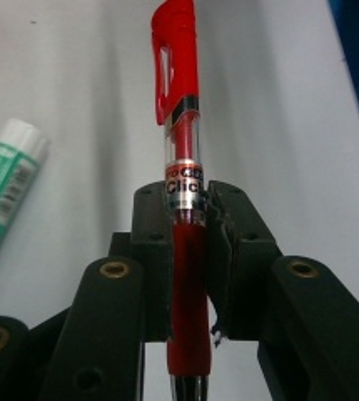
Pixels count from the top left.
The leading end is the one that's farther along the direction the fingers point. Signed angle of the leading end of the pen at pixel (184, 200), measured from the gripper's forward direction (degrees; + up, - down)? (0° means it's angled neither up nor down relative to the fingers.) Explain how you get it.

Ends: upper (175, 0); lower (193, 400)
Axis, lower to upper (right, down, forward): (-0.04, -0.98, 0.19)
Fingers: (-0.07, -0.30, 0.95)
Result: 62

